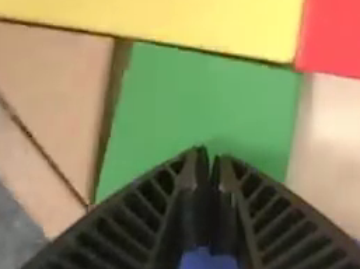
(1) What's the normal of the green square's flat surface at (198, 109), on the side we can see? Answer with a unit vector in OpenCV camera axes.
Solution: (-0.04, 0.25, -0.97)
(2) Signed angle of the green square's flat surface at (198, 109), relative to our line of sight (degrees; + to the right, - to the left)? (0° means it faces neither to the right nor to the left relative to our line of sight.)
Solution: -1
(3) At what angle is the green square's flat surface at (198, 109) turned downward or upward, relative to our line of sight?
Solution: 12° downward.
